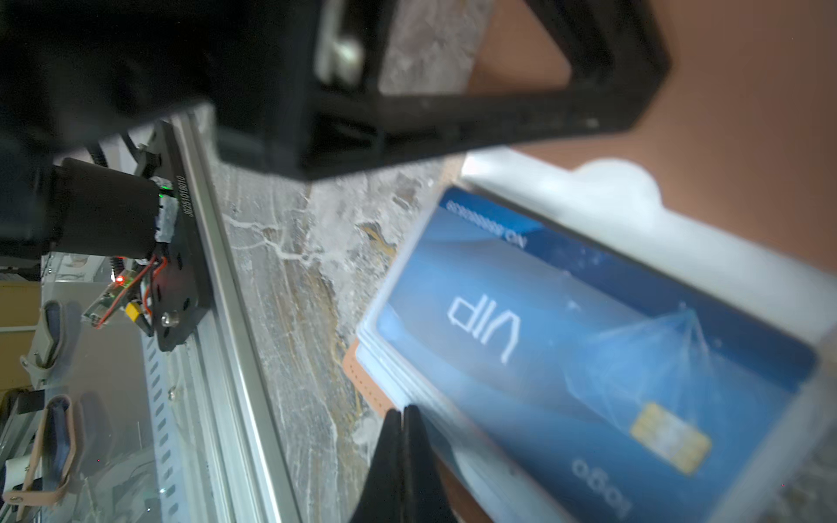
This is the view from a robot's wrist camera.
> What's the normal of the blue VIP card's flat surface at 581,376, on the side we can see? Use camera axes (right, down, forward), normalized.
[-0.42, -0.14, -0.90]
